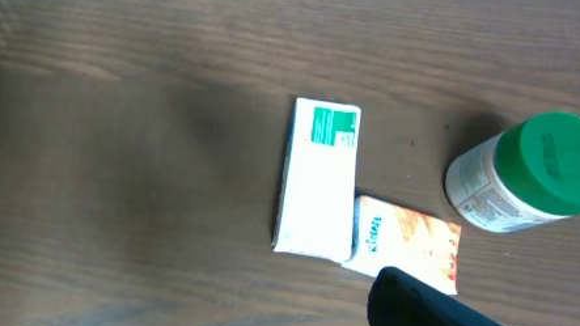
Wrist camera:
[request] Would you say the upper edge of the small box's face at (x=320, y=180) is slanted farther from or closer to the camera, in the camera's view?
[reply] farther from the camera
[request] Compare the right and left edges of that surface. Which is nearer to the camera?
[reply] the left edge
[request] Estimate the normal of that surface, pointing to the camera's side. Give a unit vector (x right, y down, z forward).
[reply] x=0.18, y=-0.36, z=-0.92
